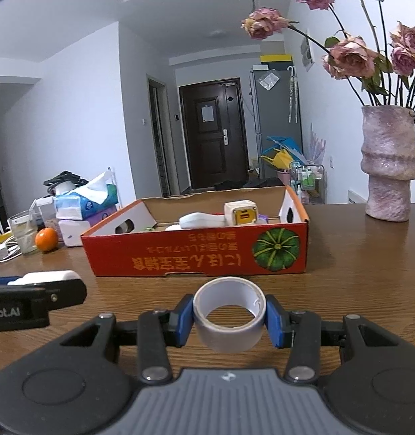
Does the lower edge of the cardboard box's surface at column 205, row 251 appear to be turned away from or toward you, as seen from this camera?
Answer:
Away.
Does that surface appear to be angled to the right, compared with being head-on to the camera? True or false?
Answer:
False.
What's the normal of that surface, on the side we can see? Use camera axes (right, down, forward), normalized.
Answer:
x=-0.19, y=0.36, z=-0.91
